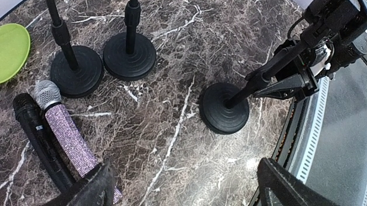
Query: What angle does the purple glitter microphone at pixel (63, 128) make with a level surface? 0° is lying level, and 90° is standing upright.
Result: 4°
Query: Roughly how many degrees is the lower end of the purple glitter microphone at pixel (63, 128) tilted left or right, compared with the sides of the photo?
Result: 28° right
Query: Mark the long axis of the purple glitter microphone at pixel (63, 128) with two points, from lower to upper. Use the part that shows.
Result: (90, 172) and (41, 81)
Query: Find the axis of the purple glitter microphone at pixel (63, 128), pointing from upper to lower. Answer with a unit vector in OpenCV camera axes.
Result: [0.59, 0.80, -0.03]
